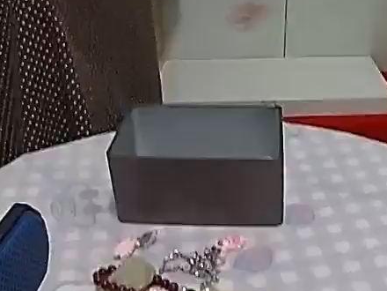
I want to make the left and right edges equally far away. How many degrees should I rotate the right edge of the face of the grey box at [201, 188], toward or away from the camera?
Turn it 8 degrees away from the camera.
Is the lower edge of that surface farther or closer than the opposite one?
Farther.
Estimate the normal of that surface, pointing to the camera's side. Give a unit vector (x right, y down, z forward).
[-0.13, 0.50, -0.86]
